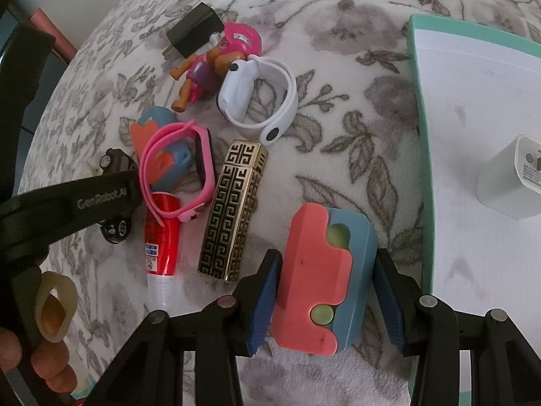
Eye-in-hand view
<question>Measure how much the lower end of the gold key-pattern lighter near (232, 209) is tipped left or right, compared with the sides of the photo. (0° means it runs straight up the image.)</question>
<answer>Left by 12 degrees</answer>
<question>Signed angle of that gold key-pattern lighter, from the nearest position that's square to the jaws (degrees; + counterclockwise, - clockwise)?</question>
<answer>-11</answer>
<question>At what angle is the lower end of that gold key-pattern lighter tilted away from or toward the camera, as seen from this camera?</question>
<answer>Toward the camera by 4 degrees</answer>
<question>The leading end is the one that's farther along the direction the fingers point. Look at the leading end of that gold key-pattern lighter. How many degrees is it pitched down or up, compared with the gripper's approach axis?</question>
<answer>Up by 62 degrees</answer>
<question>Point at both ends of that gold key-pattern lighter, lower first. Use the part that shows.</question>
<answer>(219, 279) and (249, 140)</answer>
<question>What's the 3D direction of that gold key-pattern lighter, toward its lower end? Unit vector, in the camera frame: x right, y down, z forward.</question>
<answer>[-0.20, 0.97, -0.13]</answer>
